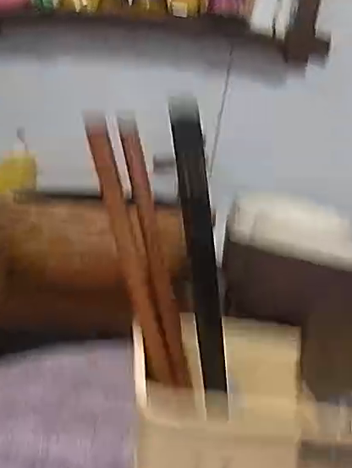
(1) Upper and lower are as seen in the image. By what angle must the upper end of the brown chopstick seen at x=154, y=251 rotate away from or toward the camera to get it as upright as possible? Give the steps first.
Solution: Ends: upper x=125, y=116; lower x=183, y=388
Axis, lower to upper (right, down, forward): [-0.19, -0.98, -0.01]
Up: [0.14, -0.98, -0.15]
Result: turn it toward the camera by 8°
